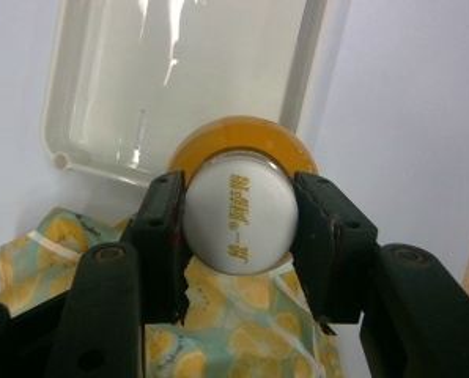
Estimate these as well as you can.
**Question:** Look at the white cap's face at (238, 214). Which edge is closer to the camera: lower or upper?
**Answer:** upper

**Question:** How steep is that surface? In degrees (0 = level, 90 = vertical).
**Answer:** 4 degrees

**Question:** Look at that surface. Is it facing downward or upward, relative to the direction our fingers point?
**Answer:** up

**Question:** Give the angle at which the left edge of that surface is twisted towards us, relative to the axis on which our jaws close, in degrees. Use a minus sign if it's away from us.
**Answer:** -6

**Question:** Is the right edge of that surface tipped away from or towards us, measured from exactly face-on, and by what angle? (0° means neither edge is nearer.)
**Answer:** towards by 1 degree

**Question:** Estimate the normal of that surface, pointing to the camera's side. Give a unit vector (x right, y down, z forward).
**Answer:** (-0.02, 0.15, -0.99)

